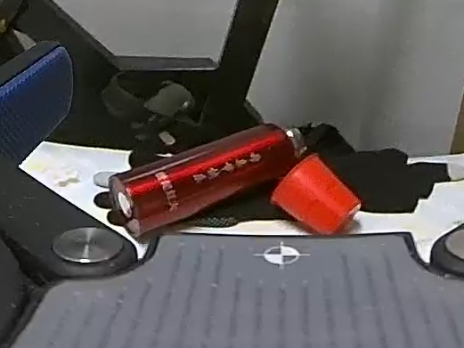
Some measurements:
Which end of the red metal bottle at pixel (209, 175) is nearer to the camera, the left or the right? the left end
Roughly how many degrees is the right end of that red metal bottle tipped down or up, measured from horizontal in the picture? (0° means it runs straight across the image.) up by 23 deg
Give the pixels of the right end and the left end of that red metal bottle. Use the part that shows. (299, 134) and (117, 212)
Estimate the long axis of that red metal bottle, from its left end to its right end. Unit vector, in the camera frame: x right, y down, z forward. (0.83, -0.39, 0.40)
